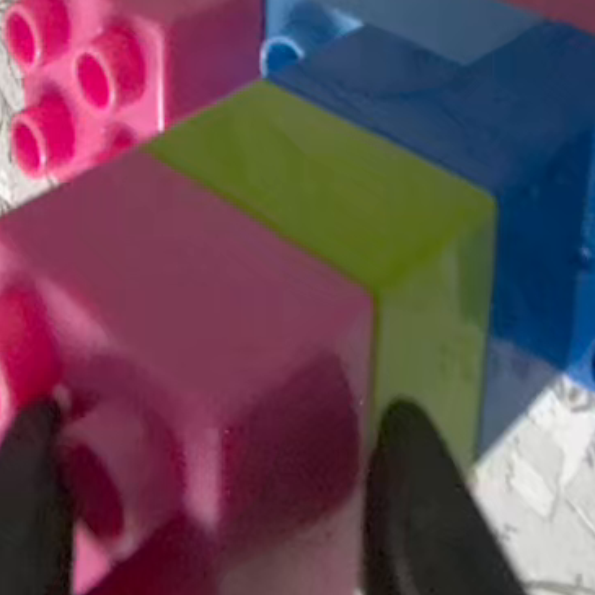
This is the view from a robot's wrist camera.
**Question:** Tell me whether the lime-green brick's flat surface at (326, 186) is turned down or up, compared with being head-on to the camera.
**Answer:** Up.

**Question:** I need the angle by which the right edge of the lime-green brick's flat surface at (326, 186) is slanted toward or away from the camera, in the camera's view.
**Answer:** 6° away from the camera.

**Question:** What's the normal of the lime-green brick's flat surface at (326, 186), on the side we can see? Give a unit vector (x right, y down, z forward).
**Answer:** x=0.05, y=-0.78, z=-0.62

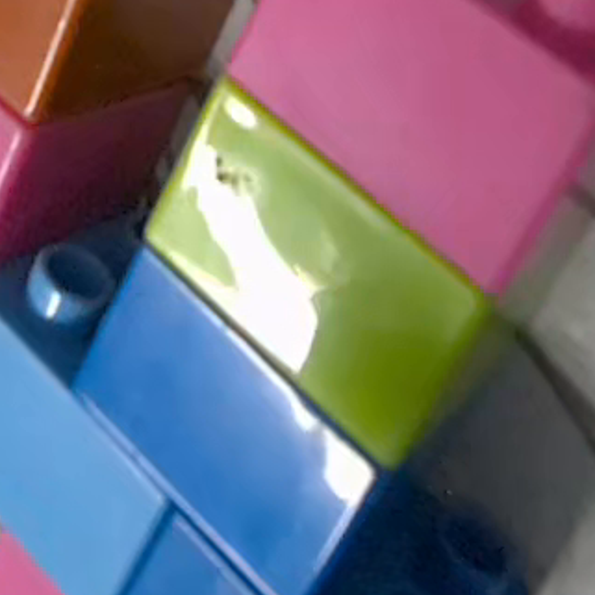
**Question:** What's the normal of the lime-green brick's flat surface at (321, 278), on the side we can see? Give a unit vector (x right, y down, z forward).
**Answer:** x=-0.49, y=0.27, z=-0.83

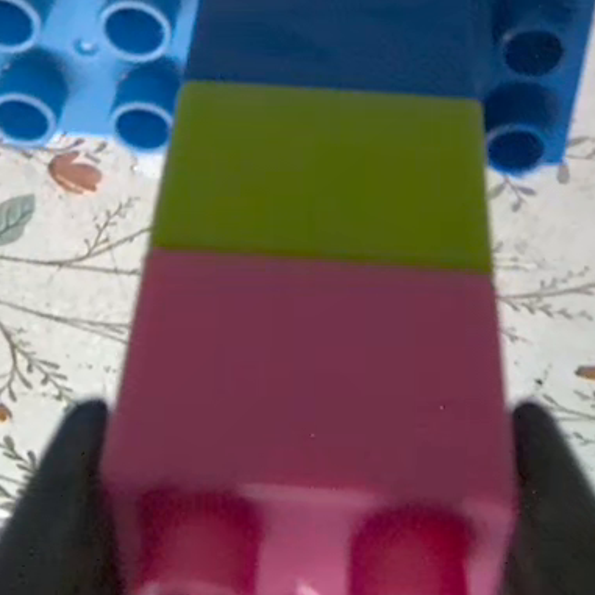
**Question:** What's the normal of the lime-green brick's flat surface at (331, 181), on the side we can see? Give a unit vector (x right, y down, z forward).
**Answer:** x=0.04, y=-0.55, z=-0.83

